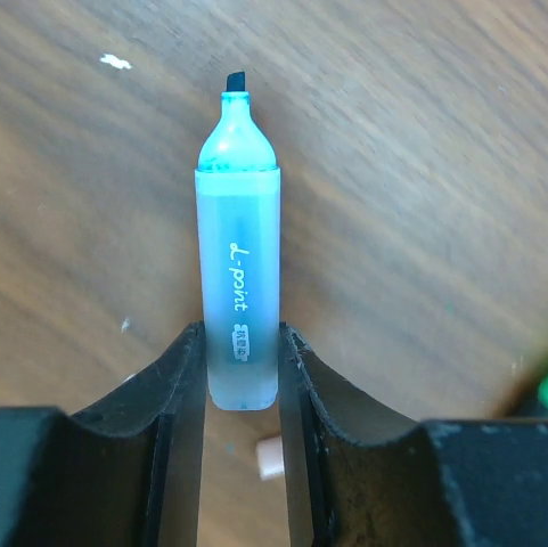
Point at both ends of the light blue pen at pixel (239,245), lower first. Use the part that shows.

(245,410) and (233,72)

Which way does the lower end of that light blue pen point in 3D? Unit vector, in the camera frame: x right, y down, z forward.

x=0.01, y=0.93, z=0.37

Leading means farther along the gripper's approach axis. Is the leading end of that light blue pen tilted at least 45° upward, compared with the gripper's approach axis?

yes

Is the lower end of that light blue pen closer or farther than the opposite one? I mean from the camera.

farther

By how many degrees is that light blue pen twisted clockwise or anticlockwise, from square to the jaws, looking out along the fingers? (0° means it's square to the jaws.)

anticlockwise by 2°

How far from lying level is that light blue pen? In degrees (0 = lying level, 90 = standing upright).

4°

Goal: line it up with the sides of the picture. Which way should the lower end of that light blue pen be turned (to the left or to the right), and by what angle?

turn it left by 2°

